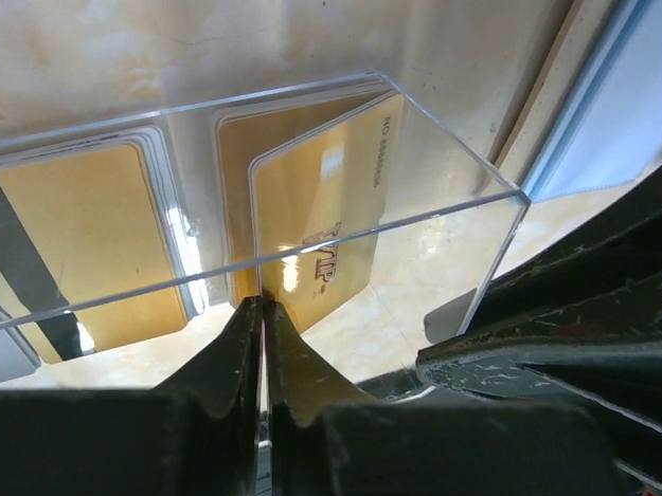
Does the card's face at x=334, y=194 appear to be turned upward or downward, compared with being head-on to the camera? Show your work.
Normal (right, down, forward): x=0.47, y=0.37, z=-0.80
Result: Down.
